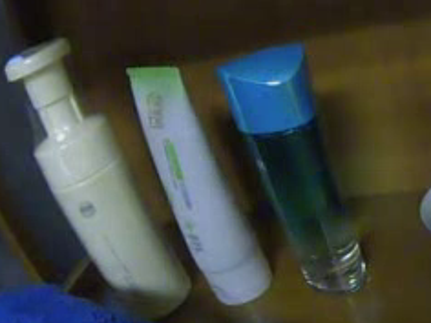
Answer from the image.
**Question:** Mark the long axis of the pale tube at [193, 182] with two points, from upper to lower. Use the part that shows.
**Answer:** [148, 61] and [251, 299]

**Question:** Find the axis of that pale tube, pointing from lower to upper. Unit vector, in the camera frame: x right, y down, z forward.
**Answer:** x=-0.36, y=-0.89, z=-0.28

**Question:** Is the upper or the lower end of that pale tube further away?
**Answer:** lower

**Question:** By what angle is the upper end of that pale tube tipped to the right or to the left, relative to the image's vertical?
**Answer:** 24° left

